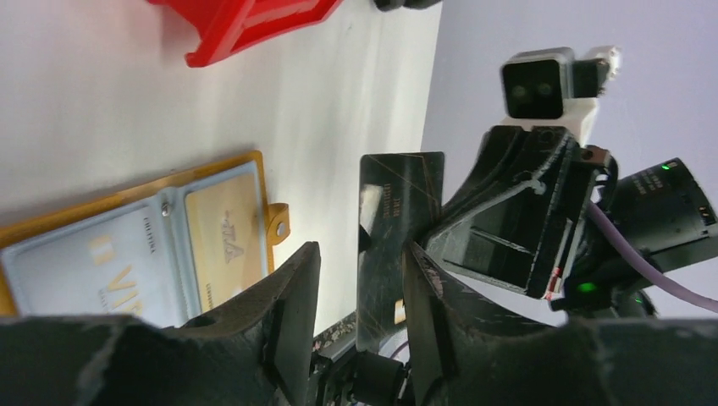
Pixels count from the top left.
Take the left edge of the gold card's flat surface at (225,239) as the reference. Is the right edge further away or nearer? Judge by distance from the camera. further away
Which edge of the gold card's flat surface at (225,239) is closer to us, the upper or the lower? the upper edge
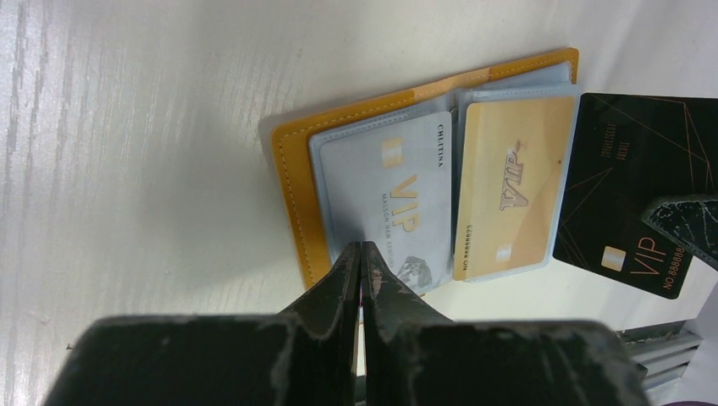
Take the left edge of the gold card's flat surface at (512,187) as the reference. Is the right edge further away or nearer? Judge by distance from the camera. further away
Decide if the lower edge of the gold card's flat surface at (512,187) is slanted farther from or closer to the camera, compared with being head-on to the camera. farther from the camera
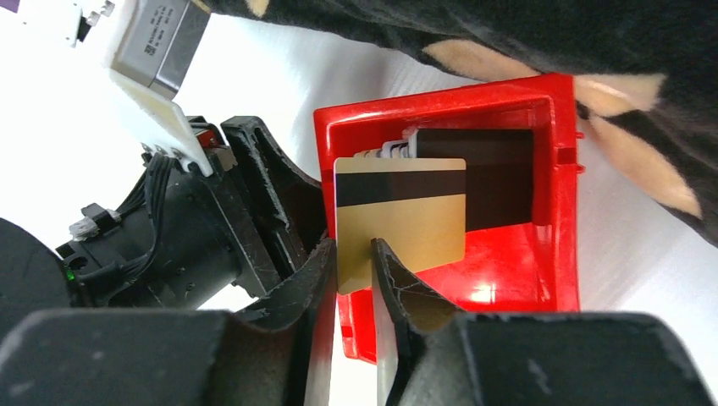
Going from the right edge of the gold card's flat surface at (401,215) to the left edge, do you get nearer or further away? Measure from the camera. nearer
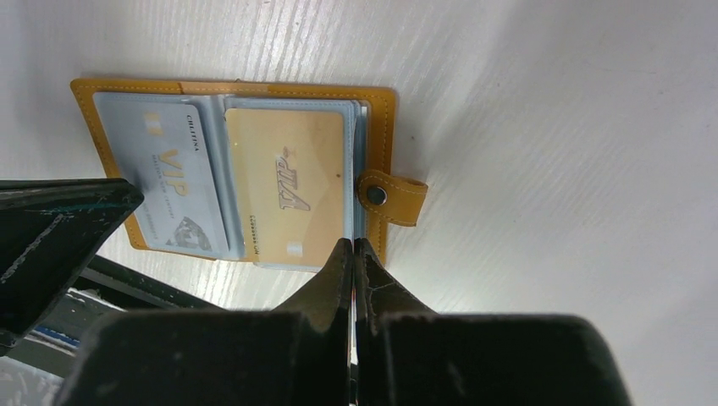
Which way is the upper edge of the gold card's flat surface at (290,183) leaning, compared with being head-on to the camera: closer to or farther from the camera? closer to the camera
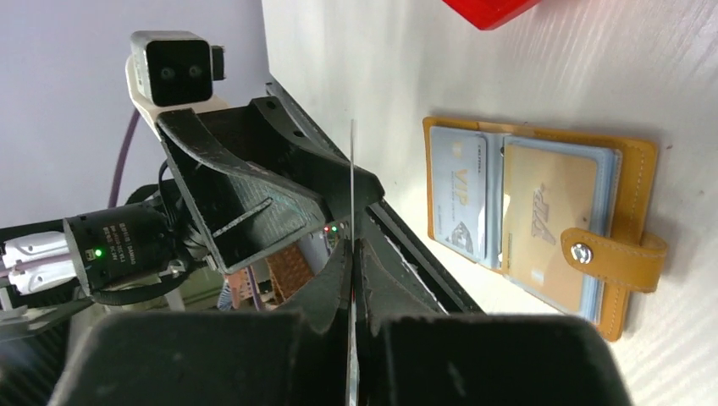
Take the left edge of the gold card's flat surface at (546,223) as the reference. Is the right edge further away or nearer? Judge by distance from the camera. nearer
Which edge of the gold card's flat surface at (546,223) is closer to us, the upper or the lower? the upper edge
